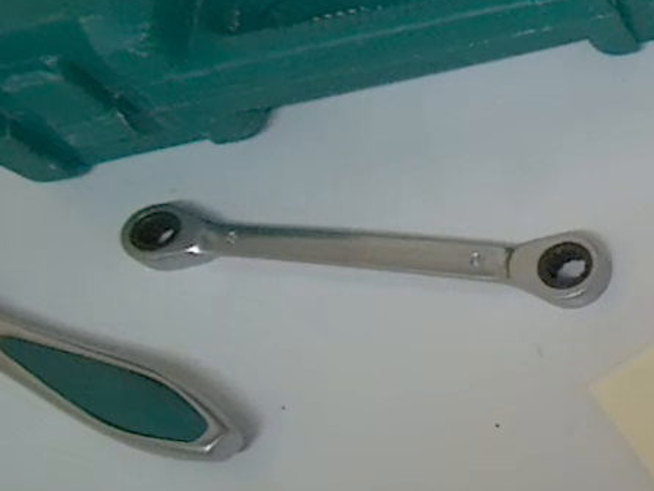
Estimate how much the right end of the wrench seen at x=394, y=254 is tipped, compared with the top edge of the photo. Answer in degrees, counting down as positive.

5

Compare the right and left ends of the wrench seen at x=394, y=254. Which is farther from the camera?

left

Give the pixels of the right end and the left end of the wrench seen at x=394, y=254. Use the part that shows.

x=609, y=272 and x=120, y=231

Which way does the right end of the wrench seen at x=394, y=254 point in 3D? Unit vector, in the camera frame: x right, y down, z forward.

(0.82, 0.04, -0.57)

